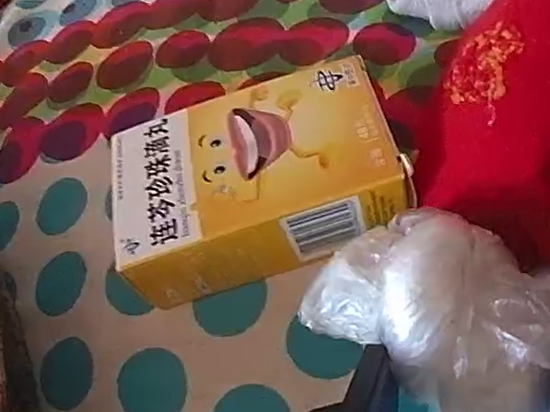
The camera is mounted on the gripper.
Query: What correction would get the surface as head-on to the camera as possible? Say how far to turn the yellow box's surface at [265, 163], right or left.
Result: Turn it right by 18 deg
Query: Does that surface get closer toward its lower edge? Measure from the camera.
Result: Yes
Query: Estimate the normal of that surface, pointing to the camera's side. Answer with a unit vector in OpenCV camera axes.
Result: (-0.25, -0.50, -0.83)
